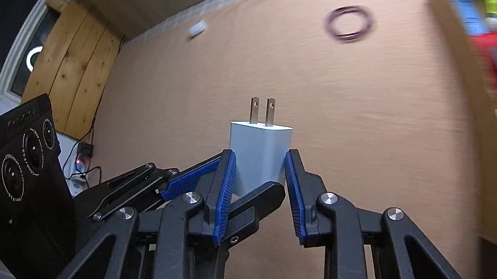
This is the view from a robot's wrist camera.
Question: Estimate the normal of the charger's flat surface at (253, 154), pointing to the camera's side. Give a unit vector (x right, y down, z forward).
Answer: [-0.53, -0.08, -0.84]

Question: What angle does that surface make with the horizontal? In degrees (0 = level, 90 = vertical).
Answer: 9°

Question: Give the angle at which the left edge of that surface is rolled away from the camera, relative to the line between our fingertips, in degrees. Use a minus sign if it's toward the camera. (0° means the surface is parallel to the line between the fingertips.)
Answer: 29

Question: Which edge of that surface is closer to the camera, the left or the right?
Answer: the right edge

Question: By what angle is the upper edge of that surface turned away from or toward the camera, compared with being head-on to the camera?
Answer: away from the camera by 1°

